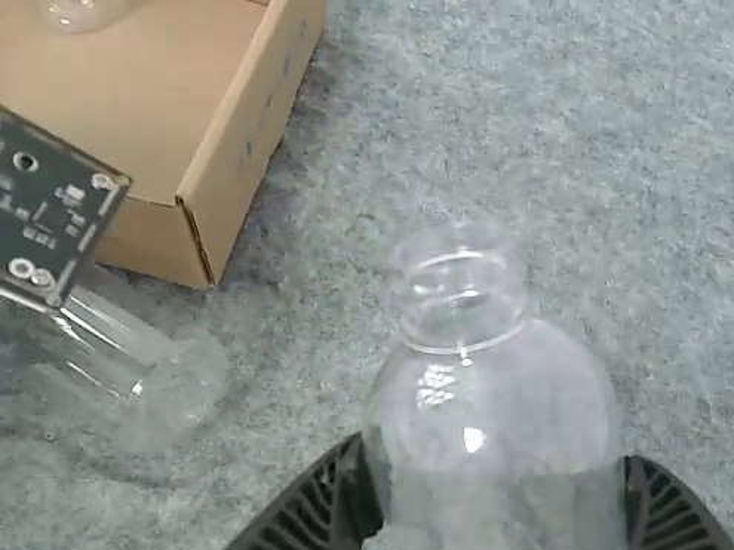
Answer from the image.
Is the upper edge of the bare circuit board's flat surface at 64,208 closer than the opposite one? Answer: no
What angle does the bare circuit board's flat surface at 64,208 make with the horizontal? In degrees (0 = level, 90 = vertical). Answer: 30 degrees
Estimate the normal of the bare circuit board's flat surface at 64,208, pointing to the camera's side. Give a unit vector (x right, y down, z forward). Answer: (0.39, -0.17, -0.90)
